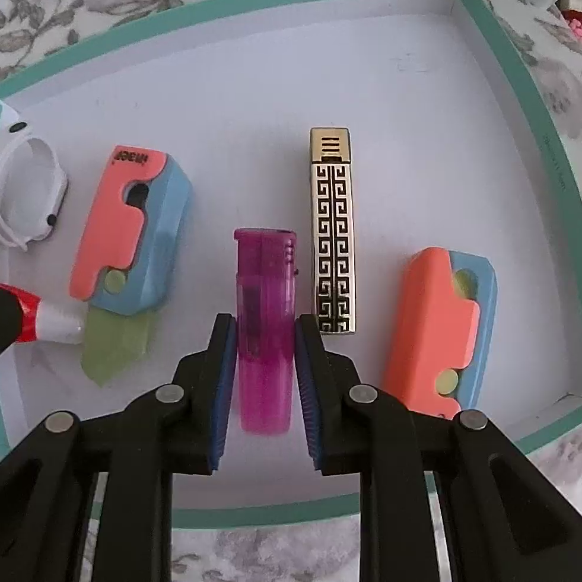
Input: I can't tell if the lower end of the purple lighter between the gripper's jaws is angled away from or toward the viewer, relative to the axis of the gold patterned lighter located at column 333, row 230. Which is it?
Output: Away from the viewer.
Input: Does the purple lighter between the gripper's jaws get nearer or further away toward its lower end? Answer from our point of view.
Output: Further away.
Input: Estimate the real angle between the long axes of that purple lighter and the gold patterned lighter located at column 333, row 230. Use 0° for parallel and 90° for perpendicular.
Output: 10°.
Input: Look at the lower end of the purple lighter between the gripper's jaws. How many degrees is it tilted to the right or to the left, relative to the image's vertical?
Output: To the right by 2°.
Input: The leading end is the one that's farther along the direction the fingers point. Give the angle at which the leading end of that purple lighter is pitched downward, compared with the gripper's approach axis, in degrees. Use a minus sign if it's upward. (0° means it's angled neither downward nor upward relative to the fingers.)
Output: -72
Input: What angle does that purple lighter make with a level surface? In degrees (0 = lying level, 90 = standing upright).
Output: 11°.
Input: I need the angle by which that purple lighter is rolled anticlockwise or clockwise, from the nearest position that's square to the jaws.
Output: Anticlockwise by 2°.
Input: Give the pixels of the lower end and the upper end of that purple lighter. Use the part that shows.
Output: column 268, row 434 and column 263, row 228
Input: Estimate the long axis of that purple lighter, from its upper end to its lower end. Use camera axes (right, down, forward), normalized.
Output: x=0.02, y=0.99, z=0.12
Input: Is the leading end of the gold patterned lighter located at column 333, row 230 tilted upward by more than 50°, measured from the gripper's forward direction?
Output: Yes.
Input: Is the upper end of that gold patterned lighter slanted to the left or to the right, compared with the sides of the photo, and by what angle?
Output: To the left by 2°.
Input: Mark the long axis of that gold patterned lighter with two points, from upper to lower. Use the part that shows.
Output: column 328, row 127 and column 334, row 333
